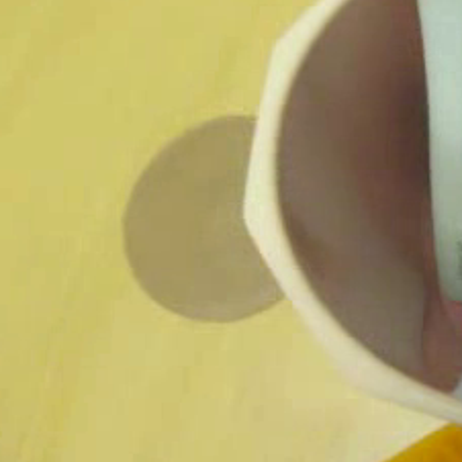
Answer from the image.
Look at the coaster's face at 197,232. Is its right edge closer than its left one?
Yes
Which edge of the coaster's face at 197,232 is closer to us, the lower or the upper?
Lower
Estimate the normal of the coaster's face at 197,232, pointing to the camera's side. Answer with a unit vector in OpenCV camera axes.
x=-0.46, y=-0.32, z=-0.83
